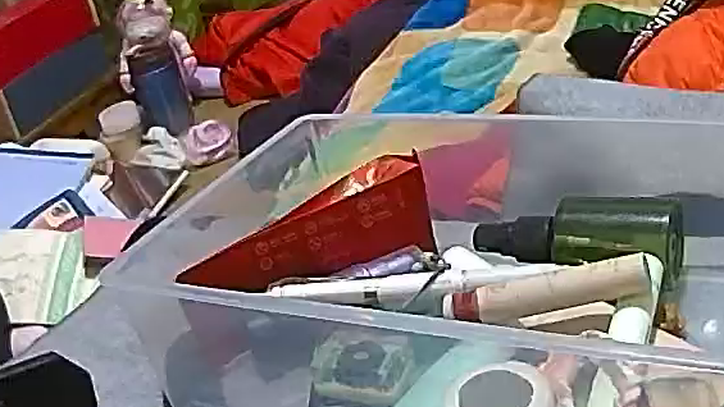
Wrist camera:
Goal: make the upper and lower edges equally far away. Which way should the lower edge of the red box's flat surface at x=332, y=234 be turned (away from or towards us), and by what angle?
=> Turn it 18° towards us.
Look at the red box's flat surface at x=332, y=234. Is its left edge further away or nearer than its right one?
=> Nearer.
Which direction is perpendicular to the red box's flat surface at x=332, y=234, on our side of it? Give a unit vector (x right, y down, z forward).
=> x=0.40, y=0.25, z=-0.88
